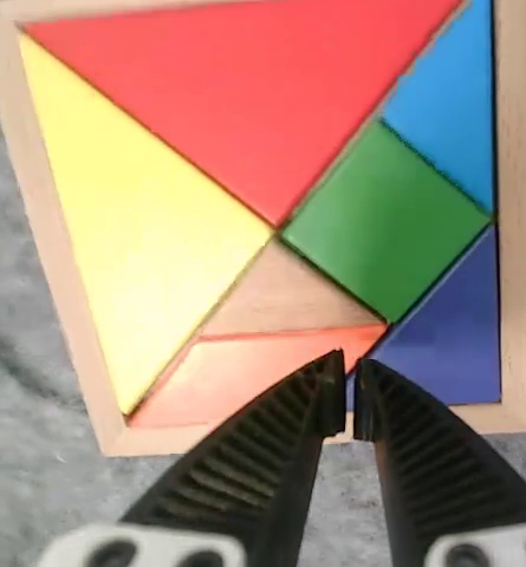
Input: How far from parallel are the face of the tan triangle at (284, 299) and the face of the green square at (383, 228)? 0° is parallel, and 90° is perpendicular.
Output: 2 deg
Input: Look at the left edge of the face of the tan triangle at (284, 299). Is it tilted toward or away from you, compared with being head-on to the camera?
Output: Away
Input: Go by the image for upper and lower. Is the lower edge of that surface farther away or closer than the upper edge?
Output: Farther away
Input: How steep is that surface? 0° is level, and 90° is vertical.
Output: 2 deg
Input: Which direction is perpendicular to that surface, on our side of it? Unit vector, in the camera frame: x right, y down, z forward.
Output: (-0.24, 0.31, -0.92)
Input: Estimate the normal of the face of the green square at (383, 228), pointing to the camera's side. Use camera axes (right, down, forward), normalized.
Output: (-0.26, 0.33, -0.91)
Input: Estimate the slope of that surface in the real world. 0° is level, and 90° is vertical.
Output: 0 deg
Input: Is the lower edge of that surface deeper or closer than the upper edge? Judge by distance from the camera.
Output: Deeper
